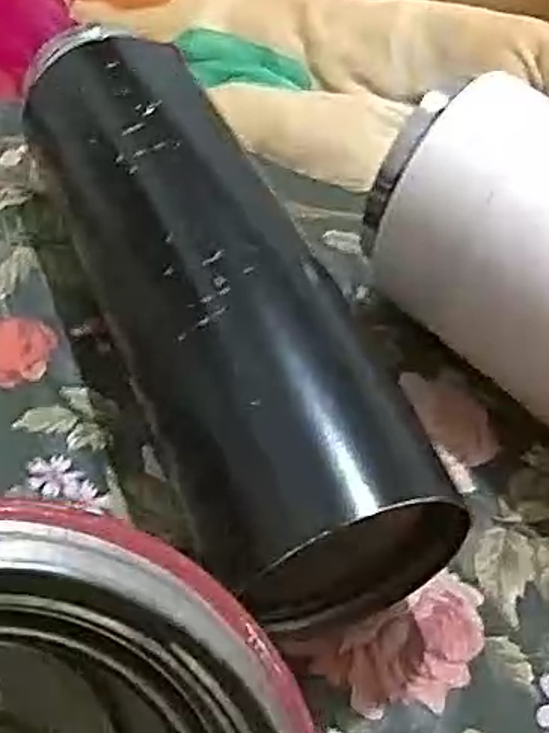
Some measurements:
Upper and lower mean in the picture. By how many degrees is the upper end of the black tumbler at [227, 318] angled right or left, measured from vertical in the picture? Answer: 26° left.
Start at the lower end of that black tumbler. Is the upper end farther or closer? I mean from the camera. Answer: Farther.
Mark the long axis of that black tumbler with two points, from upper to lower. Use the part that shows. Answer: [70, 31] and [362, 616]
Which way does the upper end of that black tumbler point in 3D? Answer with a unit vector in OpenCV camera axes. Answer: x=-0.38, y=-0.75, z=0.54
